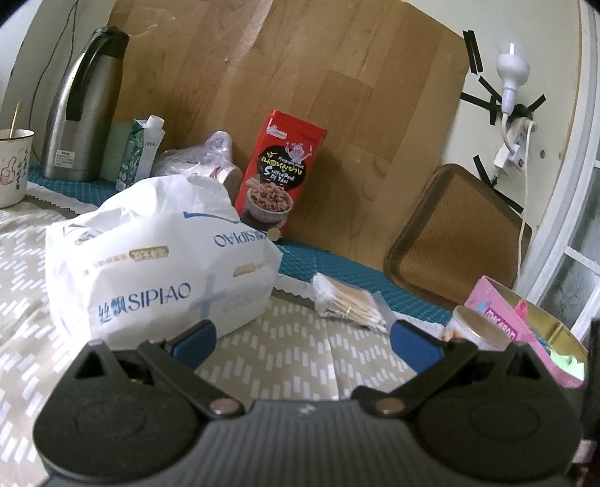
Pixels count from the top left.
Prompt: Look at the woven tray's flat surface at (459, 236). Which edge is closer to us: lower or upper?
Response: Upper

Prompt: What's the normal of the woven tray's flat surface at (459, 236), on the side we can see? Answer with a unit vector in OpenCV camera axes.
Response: [-0.03, 0.25, -0.97]

